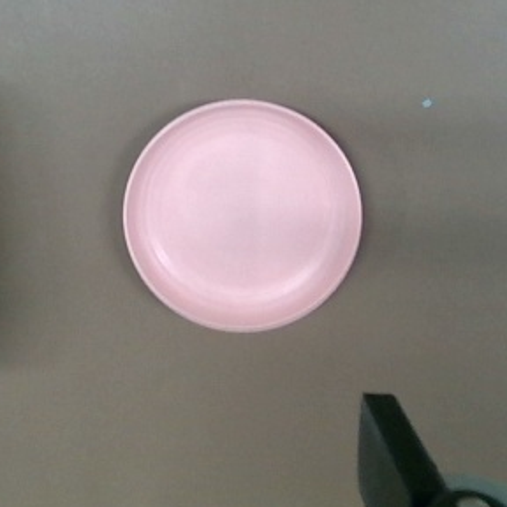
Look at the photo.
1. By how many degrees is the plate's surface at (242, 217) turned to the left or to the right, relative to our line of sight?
0°.
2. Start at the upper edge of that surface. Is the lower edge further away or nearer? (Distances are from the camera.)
Further away.
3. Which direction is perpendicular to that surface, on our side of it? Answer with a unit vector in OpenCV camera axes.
[0.02, 0.30, -0.96]
